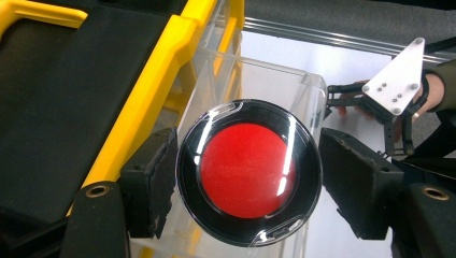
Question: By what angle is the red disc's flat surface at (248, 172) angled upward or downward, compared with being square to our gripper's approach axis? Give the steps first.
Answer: Normal (right, down, forward): x=0.03, y=-0.24, z=-0.97
Fingers: x=0.00, y=-0.30, z=0.95
Result: 31 degrees up.

